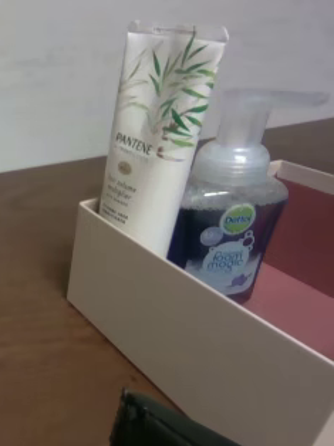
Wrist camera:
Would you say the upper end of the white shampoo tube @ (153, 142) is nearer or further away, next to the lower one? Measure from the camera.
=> Nearer
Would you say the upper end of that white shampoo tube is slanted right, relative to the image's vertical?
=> Yep
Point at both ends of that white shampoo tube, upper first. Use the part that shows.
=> (178, 19) and (130, 251)
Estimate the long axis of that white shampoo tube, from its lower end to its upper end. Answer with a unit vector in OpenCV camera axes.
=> (0.17, -0.92, -0.35)
